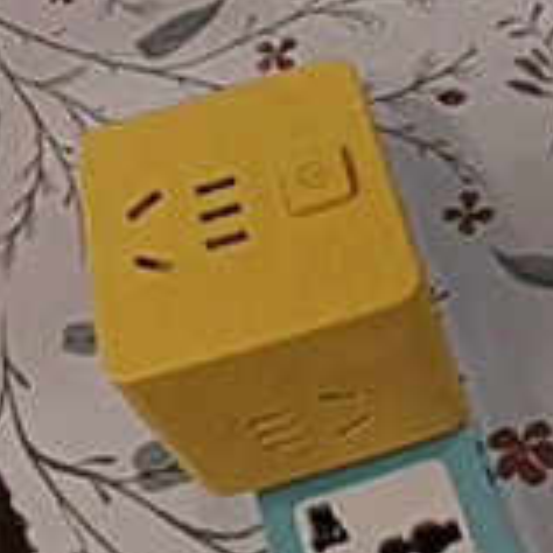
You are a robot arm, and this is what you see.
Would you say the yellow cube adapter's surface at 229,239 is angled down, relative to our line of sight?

No.

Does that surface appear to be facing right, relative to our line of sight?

No.

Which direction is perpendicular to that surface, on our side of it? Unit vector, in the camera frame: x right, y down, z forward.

x=-0.26, y=-0.49, z=-0.83

